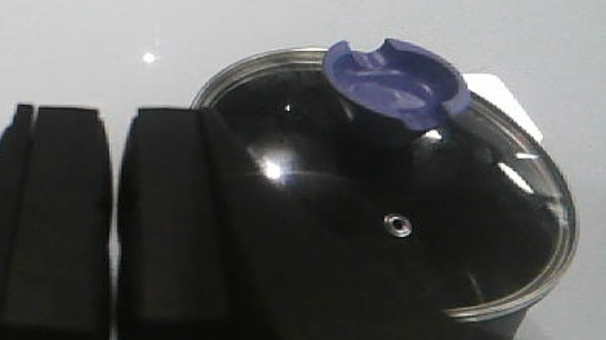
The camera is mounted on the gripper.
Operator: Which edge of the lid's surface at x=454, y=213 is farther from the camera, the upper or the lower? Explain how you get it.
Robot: Normal (right, down, forward): (0.32, -0.65, -0.69)
Result: Upper
